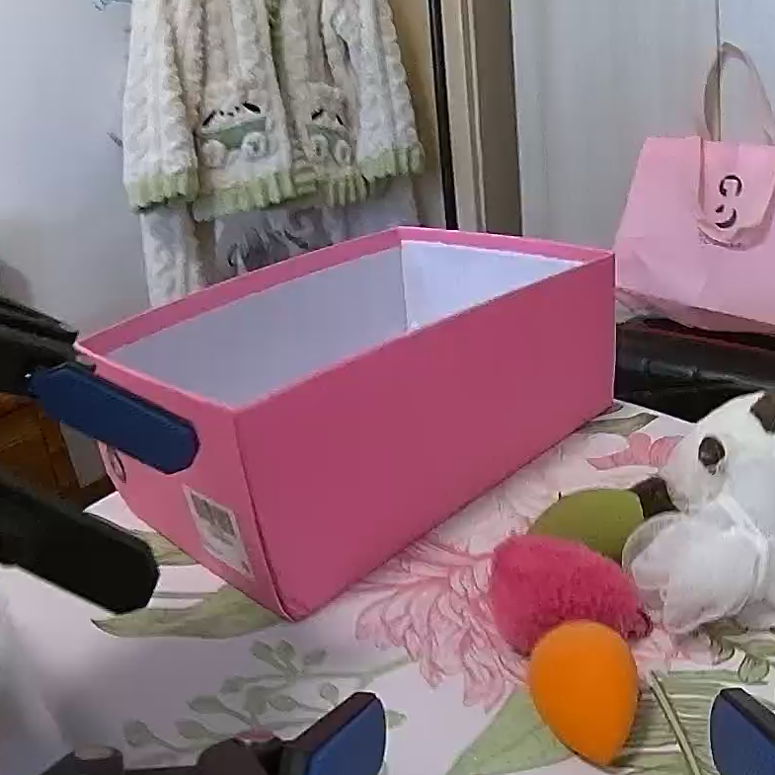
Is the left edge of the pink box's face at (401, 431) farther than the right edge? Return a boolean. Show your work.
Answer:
Normal (right, down, forward): (0.68, 0.20, -0.70)
Result: false
